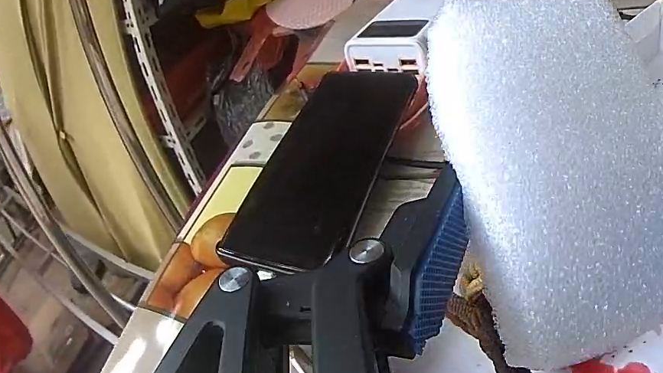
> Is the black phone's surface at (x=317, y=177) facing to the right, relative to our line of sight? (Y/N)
N
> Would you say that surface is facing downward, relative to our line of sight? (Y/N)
N
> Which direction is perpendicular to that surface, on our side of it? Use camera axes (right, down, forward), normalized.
x=-0.33, y=-0.68, z=-0.65
